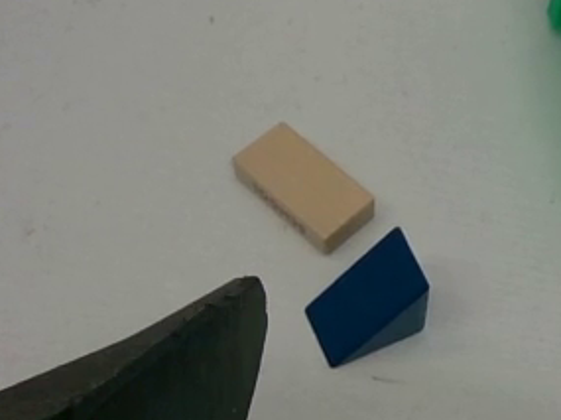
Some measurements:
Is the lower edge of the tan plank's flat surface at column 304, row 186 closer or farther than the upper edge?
Closer
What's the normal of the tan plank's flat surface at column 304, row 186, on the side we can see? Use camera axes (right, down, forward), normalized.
[-0.11, -0.50, -0.86]
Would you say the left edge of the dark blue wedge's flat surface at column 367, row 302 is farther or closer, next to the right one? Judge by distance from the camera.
Farther
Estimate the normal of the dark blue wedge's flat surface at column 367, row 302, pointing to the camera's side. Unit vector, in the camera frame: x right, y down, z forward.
[-0.67, -0.13, -0.73]
